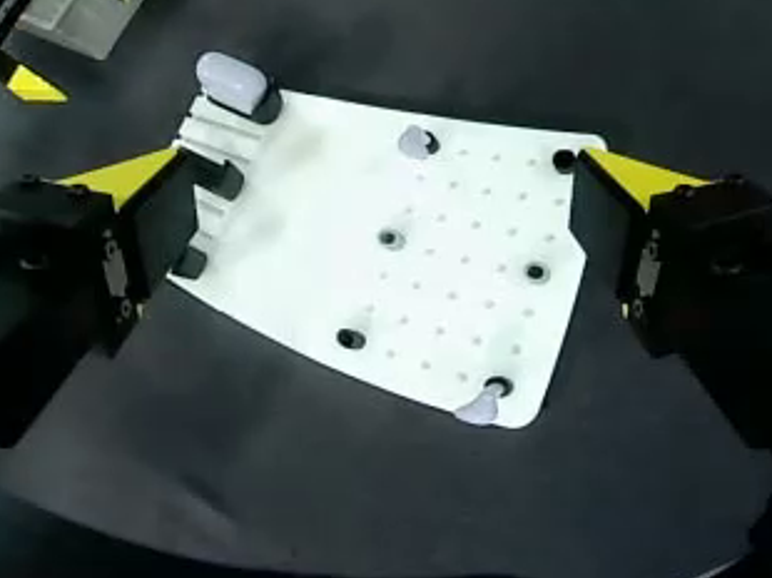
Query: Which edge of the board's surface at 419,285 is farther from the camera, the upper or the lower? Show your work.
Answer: Normal (right, down, forward): (-0.37, -0.17, -0.91)
Result: upper
